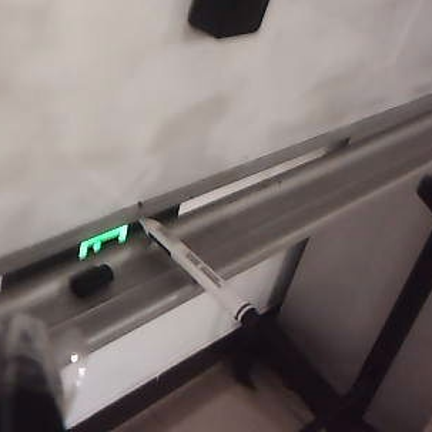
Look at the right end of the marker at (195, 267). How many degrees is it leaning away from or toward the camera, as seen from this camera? Toward by 26°.
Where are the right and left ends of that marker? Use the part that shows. (252, 321) and (142, 218)
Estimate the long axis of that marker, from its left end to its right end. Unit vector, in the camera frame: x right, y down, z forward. x=0.68, y=0.57, z=-0.46
